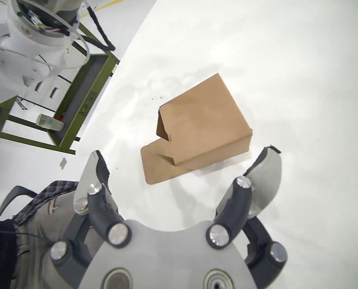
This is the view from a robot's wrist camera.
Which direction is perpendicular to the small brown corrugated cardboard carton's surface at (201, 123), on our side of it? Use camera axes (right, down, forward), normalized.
(-0.44, -0.21, -0.88)

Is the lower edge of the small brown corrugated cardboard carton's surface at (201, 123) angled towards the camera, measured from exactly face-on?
Yes

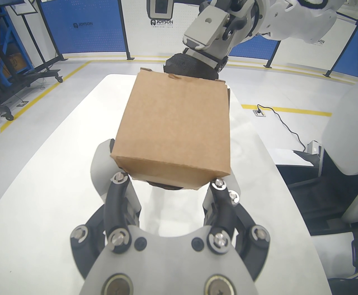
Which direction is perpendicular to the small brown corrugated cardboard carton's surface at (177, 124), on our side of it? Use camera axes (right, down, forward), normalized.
(0.10, -0.46, -0.88)

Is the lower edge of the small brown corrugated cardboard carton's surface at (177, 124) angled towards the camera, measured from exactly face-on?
Yes

